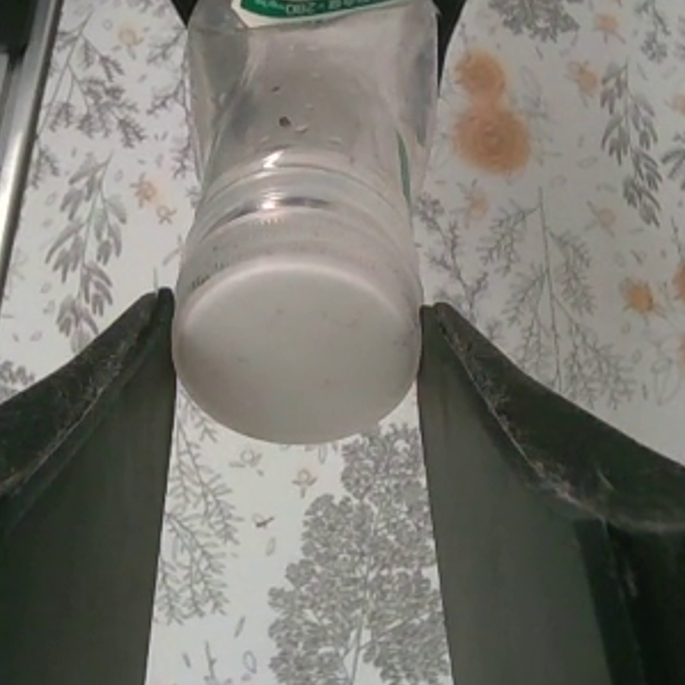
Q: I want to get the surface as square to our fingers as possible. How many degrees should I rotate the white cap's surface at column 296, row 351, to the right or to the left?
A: 0 deg
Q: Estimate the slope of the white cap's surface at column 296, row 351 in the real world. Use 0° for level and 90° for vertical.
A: 56 deg
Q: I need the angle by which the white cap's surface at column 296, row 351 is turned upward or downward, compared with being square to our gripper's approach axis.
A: upward by 18 deg
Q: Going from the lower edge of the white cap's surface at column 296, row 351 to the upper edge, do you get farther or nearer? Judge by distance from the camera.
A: nearer
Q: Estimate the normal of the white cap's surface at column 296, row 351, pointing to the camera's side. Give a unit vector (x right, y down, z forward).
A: [0.03, 0.65, -0.76]
